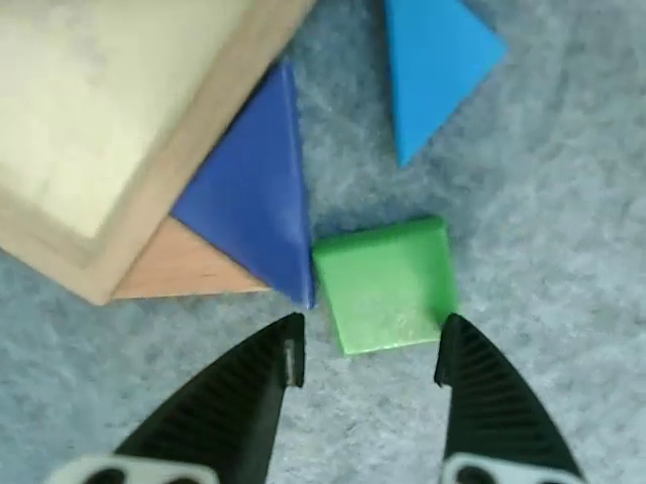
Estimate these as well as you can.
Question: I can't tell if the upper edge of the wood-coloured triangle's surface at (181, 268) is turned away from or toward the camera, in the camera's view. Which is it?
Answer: toward

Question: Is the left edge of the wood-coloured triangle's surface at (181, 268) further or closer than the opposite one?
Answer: further

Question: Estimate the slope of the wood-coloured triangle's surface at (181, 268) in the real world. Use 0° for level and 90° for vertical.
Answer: 2°

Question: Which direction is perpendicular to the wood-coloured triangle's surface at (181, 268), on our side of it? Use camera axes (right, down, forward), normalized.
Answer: (-0.10, 0.42, -0.90)

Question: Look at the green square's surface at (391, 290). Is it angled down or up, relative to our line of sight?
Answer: down

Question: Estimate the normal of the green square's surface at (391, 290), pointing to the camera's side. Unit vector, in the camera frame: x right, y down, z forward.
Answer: (-0.07, 0.47, -0.88)

